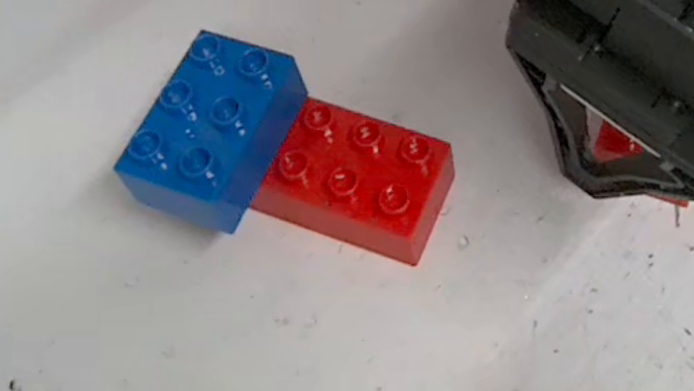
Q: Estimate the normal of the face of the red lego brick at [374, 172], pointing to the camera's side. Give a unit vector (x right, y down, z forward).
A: [-0.18, -0.43, -0.89]
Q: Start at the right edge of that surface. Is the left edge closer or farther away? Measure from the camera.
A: farther away
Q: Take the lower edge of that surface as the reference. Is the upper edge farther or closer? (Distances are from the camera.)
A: farther
